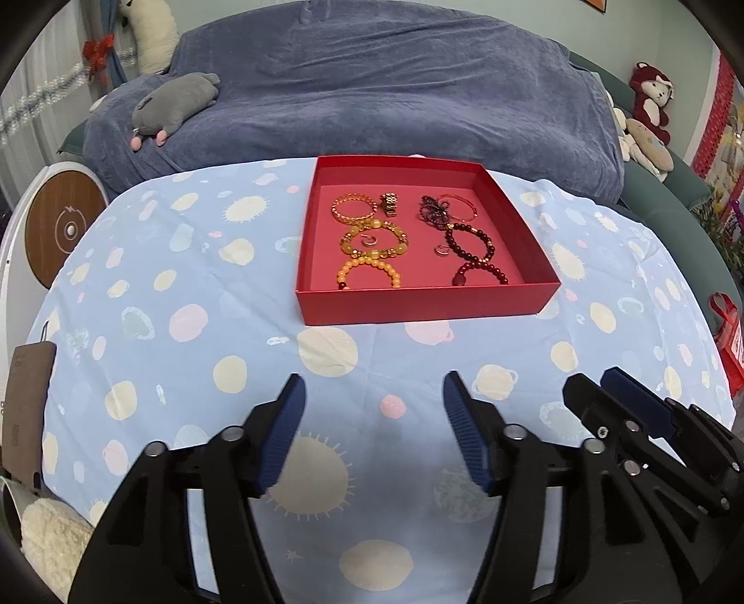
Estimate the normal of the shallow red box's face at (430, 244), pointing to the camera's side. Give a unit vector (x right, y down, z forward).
[0.04, -0.59, -0.81]
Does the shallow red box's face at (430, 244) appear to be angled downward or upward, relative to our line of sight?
upward
